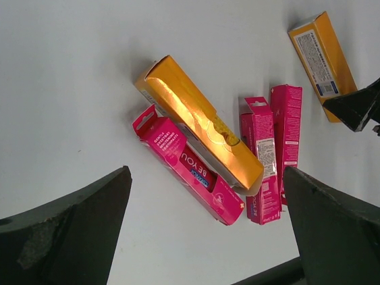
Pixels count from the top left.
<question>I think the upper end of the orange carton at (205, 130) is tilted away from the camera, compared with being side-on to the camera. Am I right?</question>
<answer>no</answer>
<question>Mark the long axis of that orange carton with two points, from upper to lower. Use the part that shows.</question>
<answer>(149, 68) and (259, 190)</answer>
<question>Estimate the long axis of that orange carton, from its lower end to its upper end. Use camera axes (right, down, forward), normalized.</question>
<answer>[-0.64, -0.68, -0.36]</answer>
